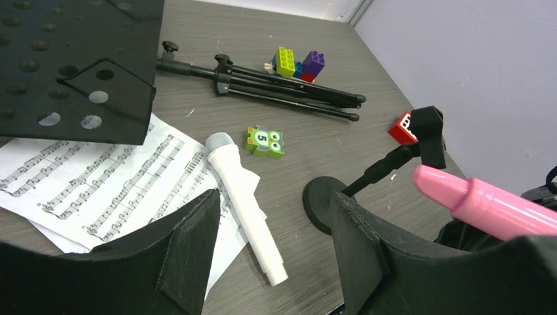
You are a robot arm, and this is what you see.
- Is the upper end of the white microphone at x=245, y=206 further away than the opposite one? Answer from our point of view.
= Yes
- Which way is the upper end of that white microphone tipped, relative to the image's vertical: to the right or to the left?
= Left
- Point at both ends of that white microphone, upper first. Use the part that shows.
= x=213, y=134 and x=279, y=283
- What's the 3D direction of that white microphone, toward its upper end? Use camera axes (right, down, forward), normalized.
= (-0.43, -0.86, 0.27)
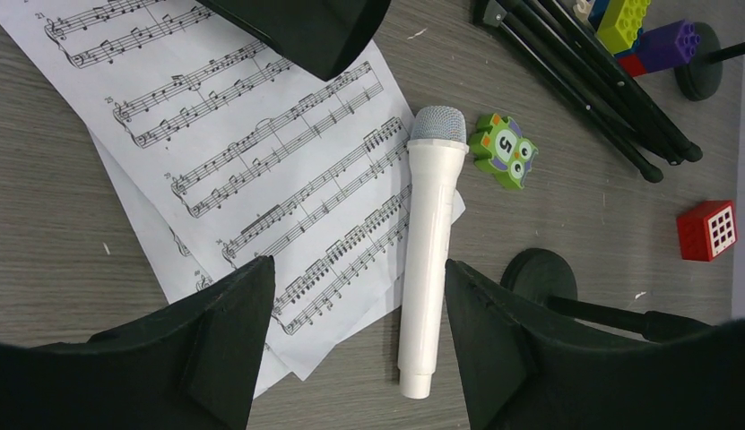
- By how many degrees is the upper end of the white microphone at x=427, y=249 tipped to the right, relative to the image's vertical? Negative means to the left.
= 5
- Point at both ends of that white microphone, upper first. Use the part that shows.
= x=440, y=106 and x=413, y=398
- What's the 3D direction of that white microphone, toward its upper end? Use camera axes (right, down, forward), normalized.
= (0.09, -1.00, -0.04)
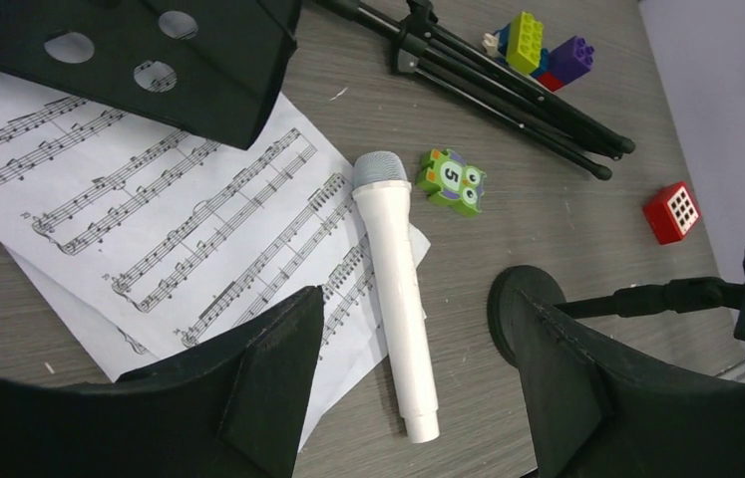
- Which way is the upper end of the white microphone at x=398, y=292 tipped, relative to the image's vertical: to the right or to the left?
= Left
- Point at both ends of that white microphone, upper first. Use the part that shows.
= x=374, y=151 and x=425, y=442
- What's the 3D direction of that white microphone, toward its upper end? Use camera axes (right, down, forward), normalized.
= (-0.17, -0.98, 0.11)
